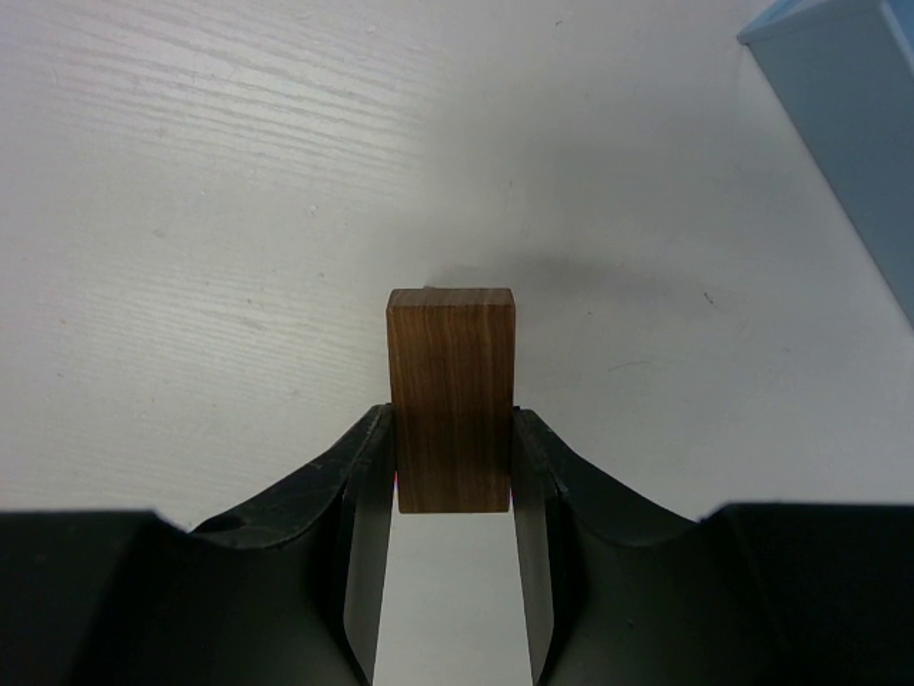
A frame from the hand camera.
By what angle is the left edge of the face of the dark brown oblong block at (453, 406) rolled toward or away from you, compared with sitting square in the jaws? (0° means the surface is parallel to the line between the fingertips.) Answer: 1 deg toward
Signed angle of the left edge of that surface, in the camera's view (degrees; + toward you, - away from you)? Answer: 0
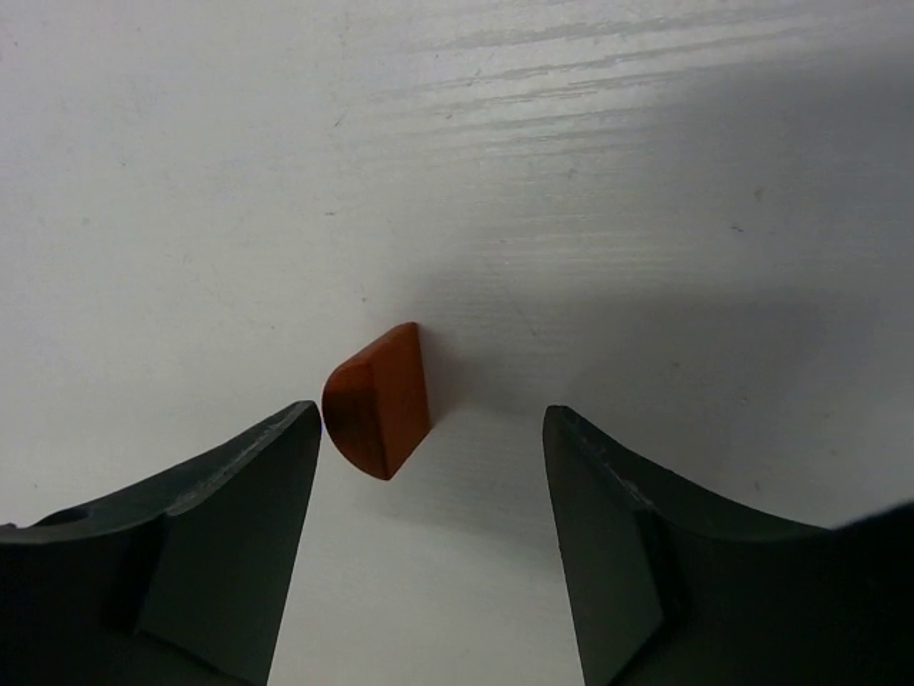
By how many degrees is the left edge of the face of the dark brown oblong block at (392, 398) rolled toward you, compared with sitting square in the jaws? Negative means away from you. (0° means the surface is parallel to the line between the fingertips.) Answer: 65
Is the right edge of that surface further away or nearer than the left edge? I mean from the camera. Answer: Further away
